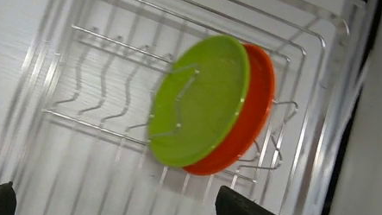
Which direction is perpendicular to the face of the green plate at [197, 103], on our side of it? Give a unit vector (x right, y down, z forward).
(-0.72, -0.37, -0.59)

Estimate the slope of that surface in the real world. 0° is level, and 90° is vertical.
67 deg

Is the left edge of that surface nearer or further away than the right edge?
Further away

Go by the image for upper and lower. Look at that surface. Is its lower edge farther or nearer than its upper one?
Nearer

